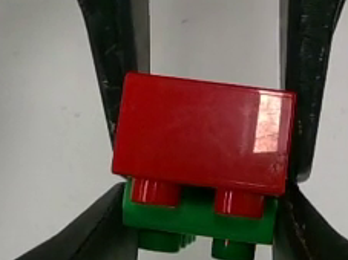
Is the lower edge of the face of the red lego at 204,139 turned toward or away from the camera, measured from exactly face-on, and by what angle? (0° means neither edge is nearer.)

7 deg toward

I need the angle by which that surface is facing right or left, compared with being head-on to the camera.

5 deg left

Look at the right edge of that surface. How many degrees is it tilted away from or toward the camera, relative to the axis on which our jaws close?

2 deg toward

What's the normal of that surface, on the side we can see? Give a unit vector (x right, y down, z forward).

[-0.13, -0.14, -0.98]

